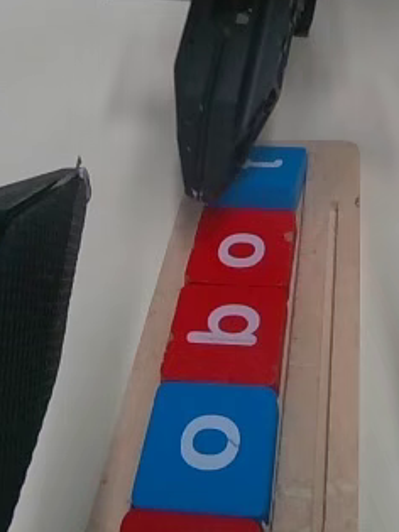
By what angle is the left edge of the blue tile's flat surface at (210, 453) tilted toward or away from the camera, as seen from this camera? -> 9 deg away from the camera
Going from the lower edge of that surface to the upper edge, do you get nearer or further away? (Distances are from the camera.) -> Further away
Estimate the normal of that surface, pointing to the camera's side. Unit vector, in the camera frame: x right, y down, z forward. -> x=-0.15, y=-0.65, z=-0.75
